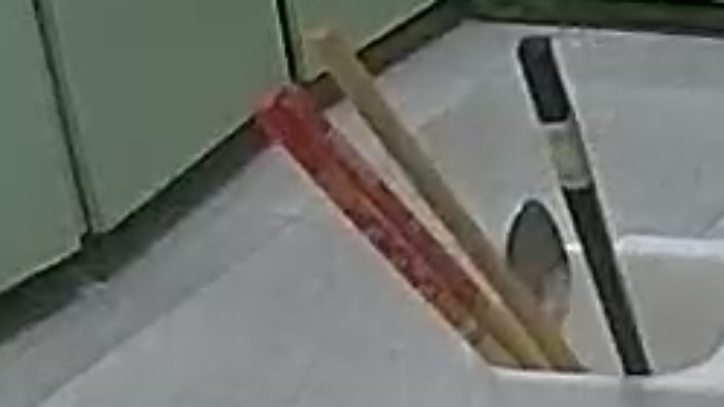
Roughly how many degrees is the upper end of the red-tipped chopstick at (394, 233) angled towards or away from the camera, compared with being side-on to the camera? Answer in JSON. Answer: {"direction": "towards", "degrees": 31}
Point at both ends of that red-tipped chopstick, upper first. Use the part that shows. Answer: (269, 93) and (520, 371)
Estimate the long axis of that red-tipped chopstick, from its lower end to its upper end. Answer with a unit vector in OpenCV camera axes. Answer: [-0.59, -0.65, -0.48]
